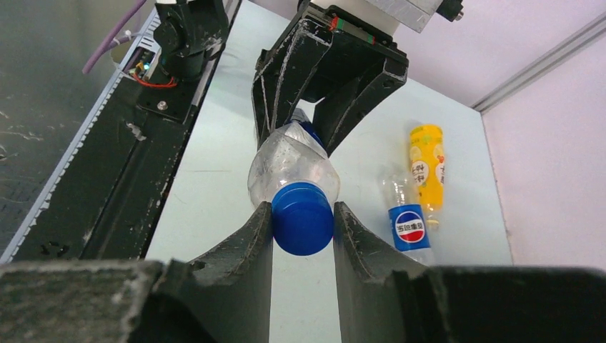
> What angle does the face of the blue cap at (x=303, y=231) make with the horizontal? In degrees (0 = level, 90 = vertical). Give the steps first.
Normal (right, down, forward): [0.00, 0.28, -0.96]
Up: [0.40, -0.41, -0.82]
Result: 48°
